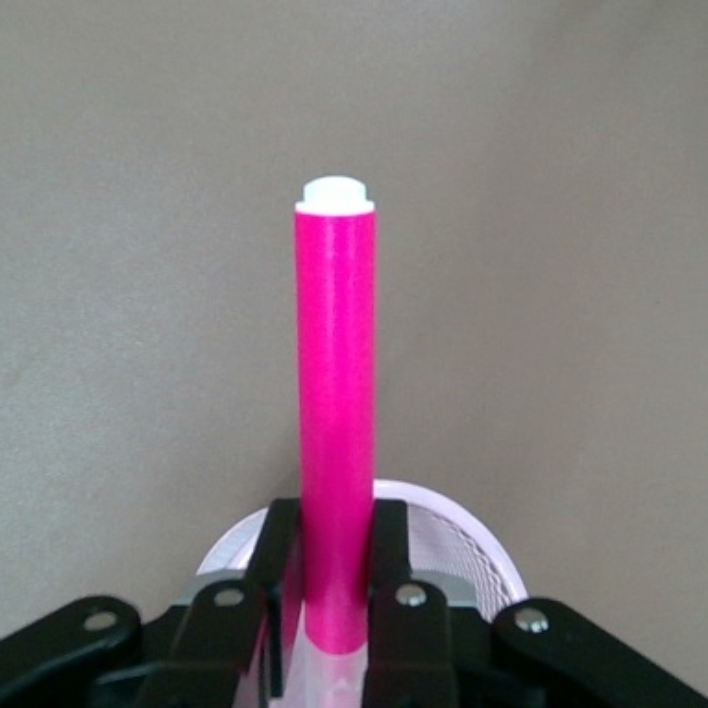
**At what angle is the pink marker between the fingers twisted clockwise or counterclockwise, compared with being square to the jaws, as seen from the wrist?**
2 deg clockwise

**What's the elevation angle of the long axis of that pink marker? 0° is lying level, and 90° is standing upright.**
33 deg

